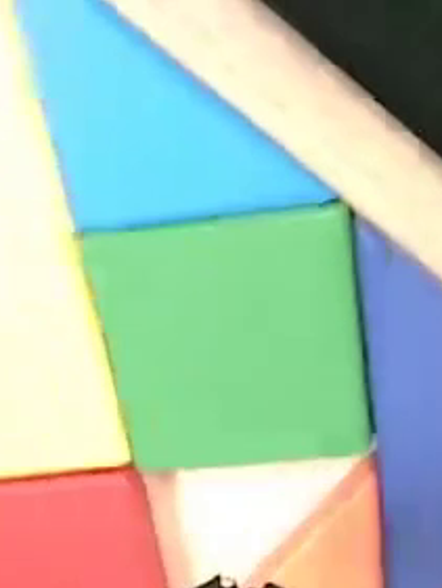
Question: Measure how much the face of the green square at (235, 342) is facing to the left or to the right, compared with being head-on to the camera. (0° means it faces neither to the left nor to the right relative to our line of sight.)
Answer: left by 7°

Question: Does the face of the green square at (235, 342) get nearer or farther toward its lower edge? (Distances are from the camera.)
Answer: farther

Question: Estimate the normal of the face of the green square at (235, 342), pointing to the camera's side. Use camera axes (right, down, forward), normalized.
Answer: (-0.14, 0.22, -0.97)

